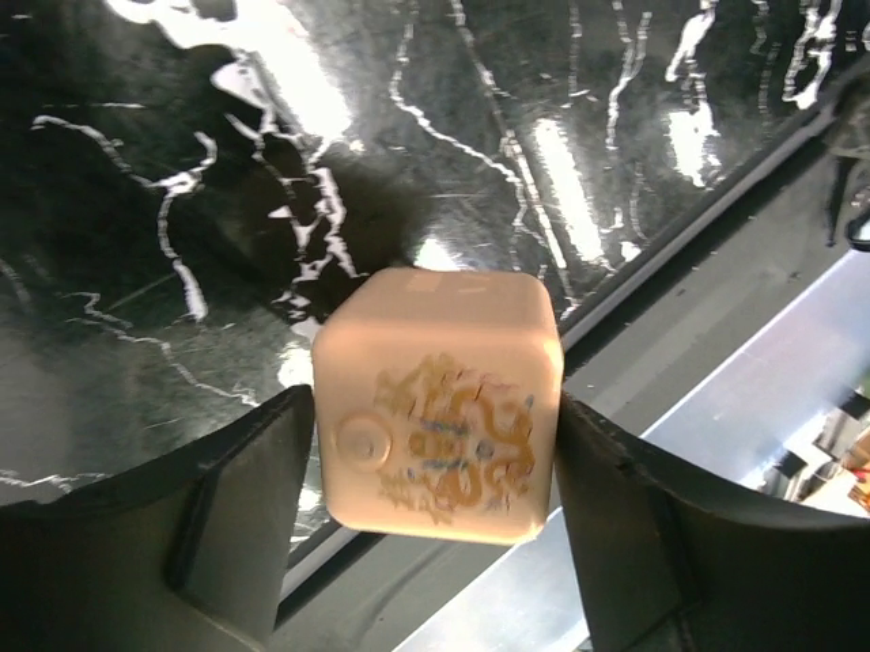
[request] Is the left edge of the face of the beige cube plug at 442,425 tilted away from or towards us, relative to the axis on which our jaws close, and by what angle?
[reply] 5 deg away
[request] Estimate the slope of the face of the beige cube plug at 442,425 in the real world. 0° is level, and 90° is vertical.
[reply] 41 deg
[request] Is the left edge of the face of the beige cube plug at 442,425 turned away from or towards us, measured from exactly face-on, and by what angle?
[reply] 5 deg away
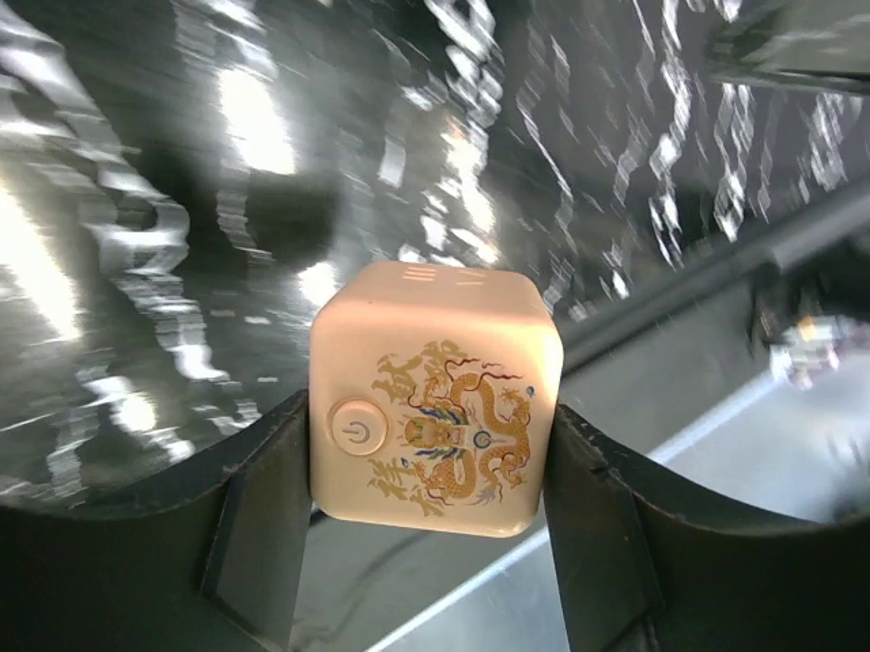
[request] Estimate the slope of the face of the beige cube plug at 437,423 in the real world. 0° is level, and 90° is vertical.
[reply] 29 deg
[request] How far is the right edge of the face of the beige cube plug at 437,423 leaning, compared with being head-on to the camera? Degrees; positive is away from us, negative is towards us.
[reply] 1
